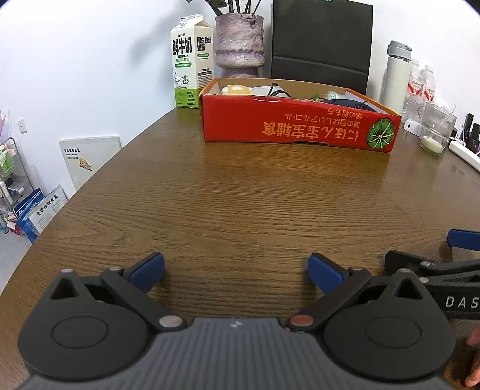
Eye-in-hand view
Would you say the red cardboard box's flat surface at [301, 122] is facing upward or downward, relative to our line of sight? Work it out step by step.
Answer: Normal (right, down, forward): (0.00, 0.63, -0.78)
Result: down
